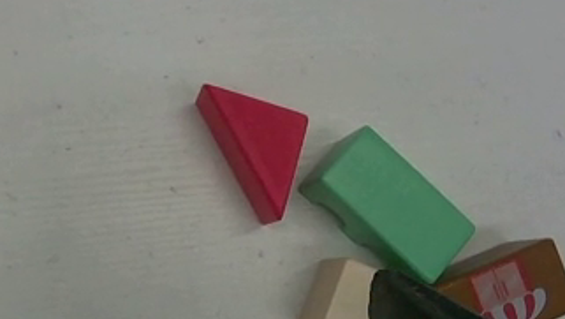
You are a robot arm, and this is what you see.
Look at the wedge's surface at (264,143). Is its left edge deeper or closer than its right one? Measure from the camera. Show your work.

Normal (right, down, forward): (0.23, -0.16, -0.96)
Result: closer

